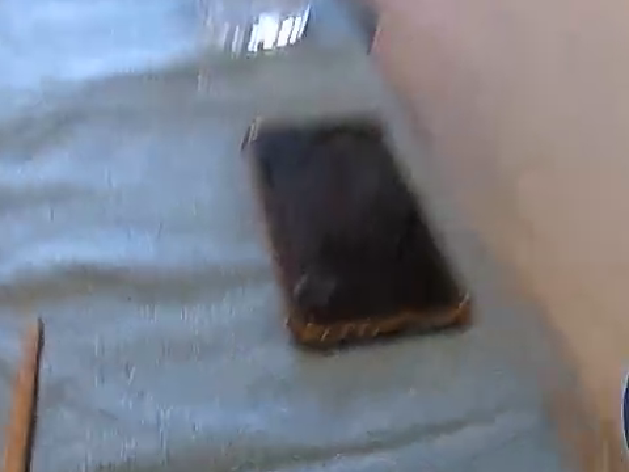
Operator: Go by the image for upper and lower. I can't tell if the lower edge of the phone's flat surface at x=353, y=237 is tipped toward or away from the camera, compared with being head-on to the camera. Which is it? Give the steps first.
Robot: Normal (right, down, forward): x=0.00, y=-0.76, z=-0.65
Result: Toward the camera.
